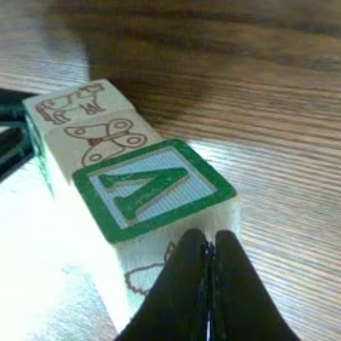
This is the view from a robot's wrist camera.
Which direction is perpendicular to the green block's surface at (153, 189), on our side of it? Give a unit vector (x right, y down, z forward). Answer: x=-0.13, y=-0.81, z=-0.57
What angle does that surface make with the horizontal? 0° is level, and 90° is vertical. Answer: 88°.
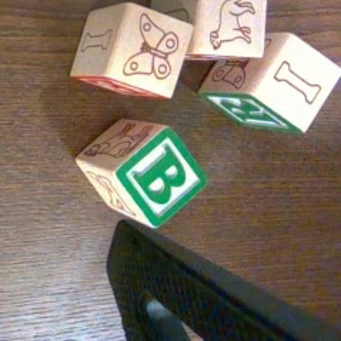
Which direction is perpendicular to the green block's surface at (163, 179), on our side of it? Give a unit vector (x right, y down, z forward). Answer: x=0.58, y=0.18, z=-0.79
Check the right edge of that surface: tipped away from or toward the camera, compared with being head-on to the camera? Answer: Away.
